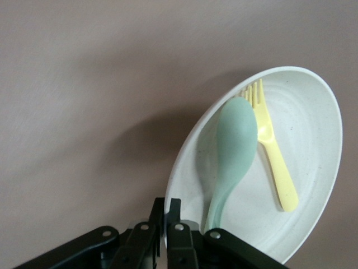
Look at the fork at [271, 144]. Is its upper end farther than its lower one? no
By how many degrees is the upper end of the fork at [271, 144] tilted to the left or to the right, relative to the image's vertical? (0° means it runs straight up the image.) 19 degrees left
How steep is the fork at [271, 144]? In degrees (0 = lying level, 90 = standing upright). 5 degrees
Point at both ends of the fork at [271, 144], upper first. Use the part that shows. [250, 83] and [293, 210]
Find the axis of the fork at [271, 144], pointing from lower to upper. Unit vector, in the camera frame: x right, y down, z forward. (-0.45, -0.79, -0.42)
